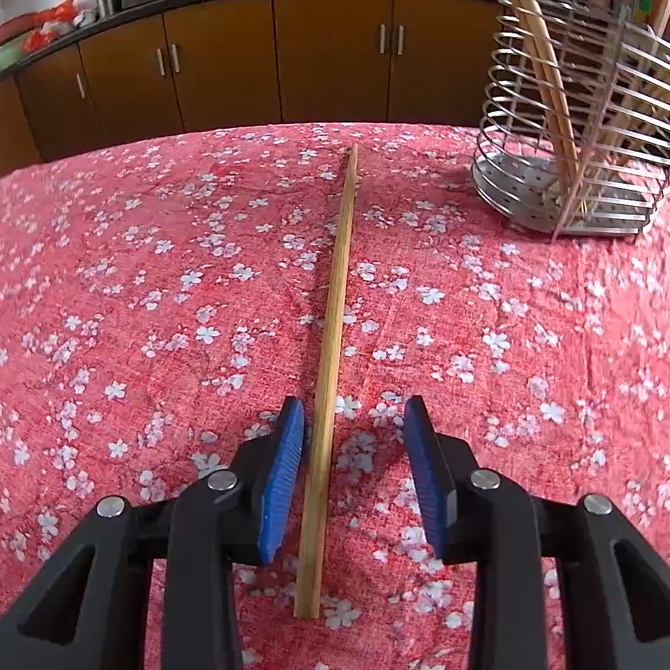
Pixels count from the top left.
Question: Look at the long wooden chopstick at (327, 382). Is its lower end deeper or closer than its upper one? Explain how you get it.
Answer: Ends: lower (306, 618); upper (354, 143)
Axis, upper to lower (right, down, forward): (-0.08, 0.81, -0.58)
Result: closer

